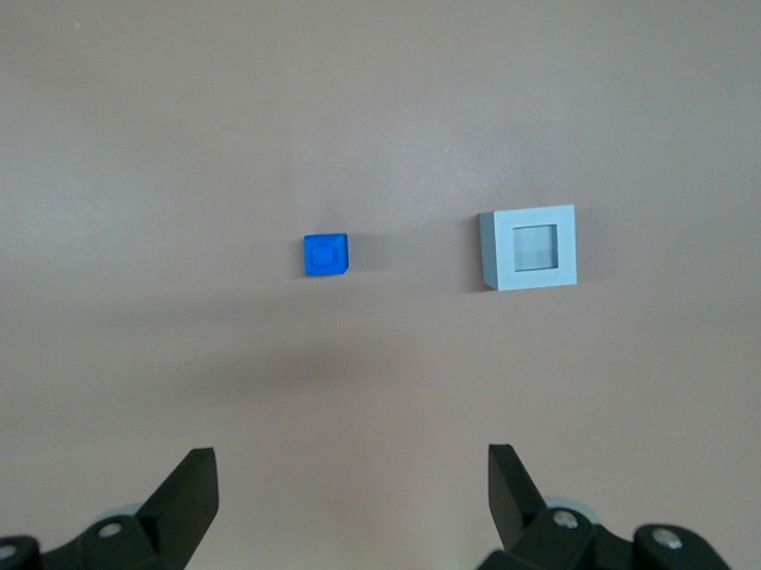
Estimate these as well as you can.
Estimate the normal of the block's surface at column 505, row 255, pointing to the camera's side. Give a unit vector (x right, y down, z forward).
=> [-0.01, 0.11, -0.99]
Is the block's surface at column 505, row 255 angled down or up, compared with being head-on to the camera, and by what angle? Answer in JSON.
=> {"direction": "down", "degrees": 3}
